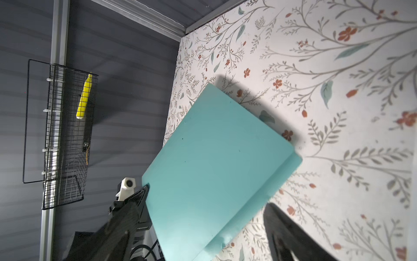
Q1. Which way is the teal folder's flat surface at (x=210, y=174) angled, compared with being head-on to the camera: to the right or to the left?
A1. Left.

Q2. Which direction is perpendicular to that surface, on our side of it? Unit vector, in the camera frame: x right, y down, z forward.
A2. x=-0.63, y=-0.26, z=-0.73

